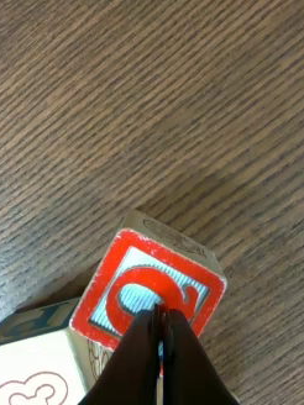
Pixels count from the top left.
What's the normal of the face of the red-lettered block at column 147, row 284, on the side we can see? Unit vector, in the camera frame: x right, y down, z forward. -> x=-0.04, y=0.12, z=-0.99
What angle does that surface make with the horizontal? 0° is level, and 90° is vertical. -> 2°
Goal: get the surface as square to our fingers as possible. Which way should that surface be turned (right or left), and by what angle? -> turn it 1° right
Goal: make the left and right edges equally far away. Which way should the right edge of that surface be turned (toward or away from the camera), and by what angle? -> turn it 3° away from the camera
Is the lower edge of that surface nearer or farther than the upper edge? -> farther
